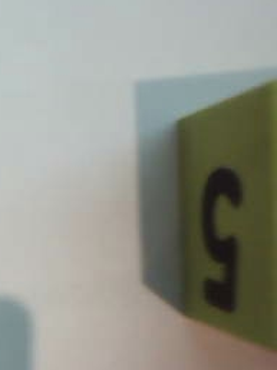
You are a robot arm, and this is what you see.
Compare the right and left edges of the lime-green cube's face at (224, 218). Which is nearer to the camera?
The right edge
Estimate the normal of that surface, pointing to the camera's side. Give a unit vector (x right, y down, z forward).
(-0.94, 0.05, -0.34)
